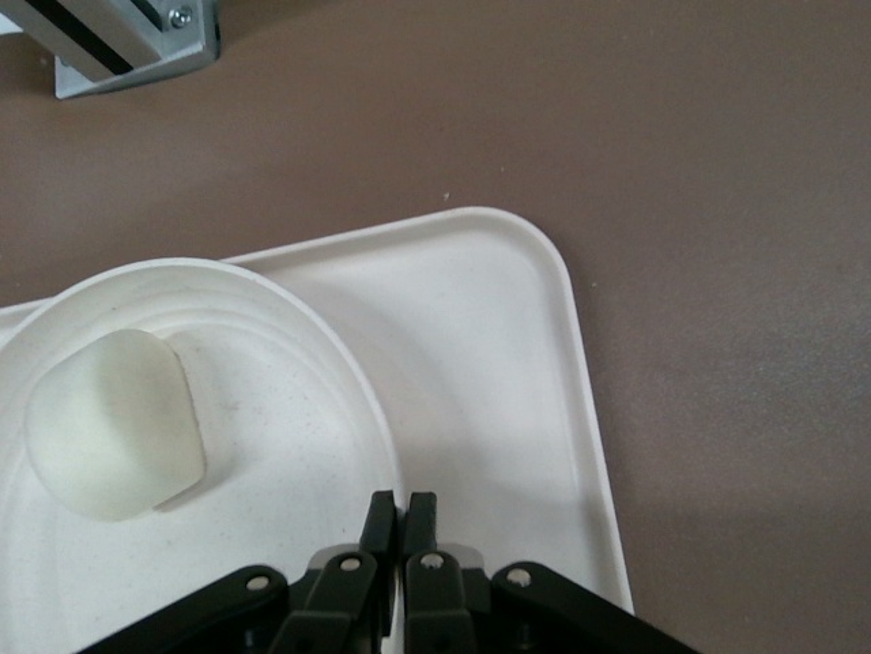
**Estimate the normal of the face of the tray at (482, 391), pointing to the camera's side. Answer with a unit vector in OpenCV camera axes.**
x=-0.20, y=-0.19, z=-0.96

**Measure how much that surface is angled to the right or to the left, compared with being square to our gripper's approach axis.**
12° left.

